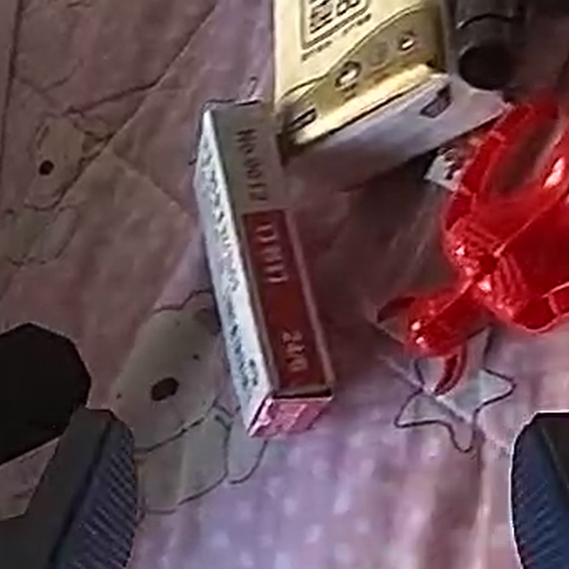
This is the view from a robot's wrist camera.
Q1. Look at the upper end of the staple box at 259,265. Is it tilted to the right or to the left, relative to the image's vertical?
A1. To the left.

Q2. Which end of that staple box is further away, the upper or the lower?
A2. The upper end.

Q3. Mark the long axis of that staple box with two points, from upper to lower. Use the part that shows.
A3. 220,100 and 300,429

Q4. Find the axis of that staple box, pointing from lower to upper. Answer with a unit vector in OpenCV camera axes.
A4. [-0.23, -0.92, 0.33]

